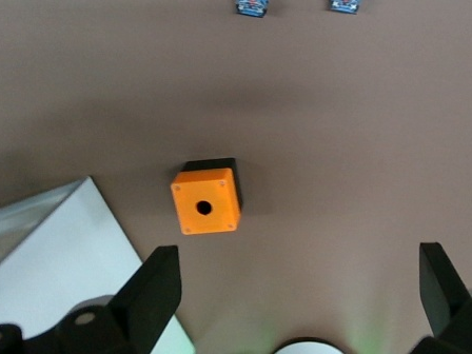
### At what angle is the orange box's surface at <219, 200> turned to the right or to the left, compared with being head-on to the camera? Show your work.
Normal (right, down, forward): [-0.18, 0.48, -0.86]
Result: 14 deg to the left

